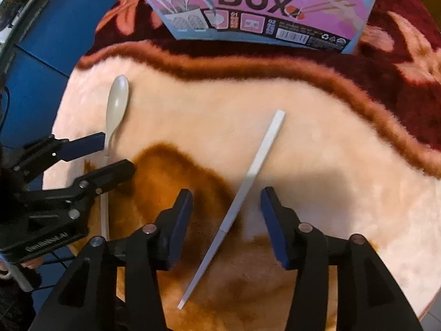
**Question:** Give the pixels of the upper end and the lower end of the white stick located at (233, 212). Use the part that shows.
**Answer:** (280, 110) and (177, 308)

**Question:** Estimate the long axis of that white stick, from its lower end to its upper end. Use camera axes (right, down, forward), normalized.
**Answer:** x=0.43, y=-0.90, z=-0.06

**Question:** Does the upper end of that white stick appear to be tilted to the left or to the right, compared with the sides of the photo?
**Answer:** right

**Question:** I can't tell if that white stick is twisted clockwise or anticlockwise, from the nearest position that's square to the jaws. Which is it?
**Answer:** clockwise

